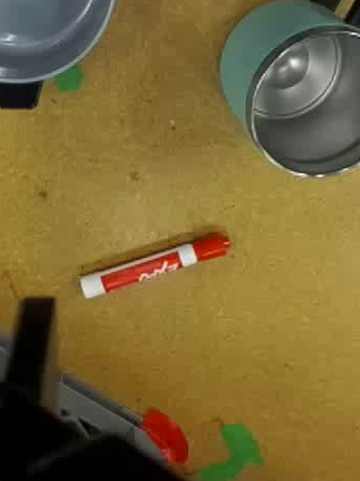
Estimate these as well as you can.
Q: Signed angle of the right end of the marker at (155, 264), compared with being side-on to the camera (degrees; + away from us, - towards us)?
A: -4
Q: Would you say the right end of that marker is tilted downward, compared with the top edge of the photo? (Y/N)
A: N
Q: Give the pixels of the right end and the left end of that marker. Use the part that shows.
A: (229, 240) and (81, 289)
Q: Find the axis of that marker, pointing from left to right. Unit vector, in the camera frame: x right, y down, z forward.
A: [0.95, -0.32, -0.03]
